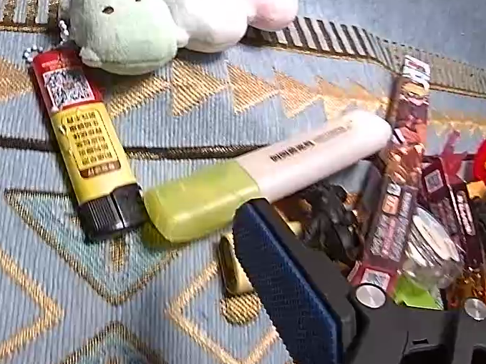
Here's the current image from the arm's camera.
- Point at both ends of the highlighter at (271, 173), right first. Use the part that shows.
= (387, 118) and (149, 219)
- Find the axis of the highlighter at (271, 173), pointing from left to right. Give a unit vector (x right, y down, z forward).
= x=0.84, y=-0.31, z=0.44
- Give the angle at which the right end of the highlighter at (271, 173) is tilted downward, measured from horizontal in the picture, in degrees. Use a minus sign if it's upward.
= -23
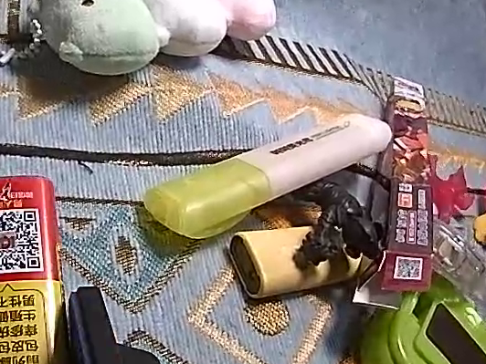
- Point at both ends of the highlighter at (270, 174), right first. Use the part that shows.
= (386, 119) and (151, 225)
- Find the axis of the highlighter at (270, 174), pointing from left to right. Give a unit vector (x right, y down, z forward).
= x=0.74, y=-0.31, z=0.60
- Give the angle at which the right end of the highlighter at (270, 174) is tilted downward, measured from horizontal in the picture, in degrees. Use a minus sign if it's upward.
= -24
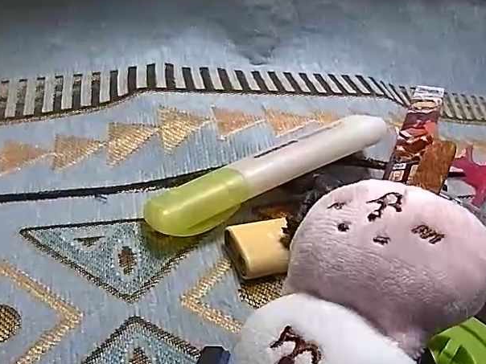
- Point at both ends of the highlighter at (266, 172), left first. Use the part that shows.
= (149, 231) and (386, 116)
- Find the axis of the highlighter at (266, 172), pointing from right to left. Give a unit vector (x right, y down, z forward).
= x=-0.83, y=0.40, z=-0.39
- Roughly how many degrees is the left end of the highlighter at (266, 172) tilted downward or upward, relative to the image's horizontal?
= Downward by 26°
